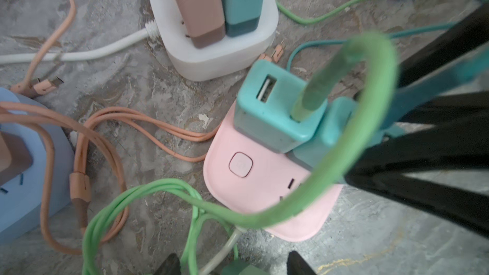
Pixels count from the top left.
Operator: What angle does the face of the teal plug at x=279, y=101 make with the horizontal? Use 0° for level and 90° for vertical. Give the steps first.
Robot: Normal (right, down, forward): (0.05, -0.19, -0.98)
Up: (0.08, -0.23, -0.97)
Result: 3 degrees.
